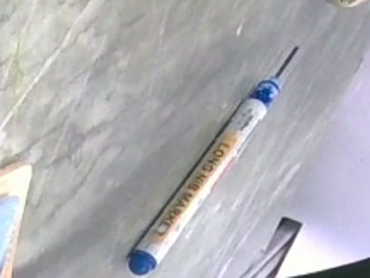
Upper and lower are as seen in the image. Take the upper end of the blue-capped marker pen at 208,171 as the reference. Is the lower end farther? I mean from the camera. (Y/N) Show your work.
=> Ends: lower 134,274; upper 299,47
Axis, upper to lower (right, down, forward): (-0.45, 0.67, -0.60)
Result: N
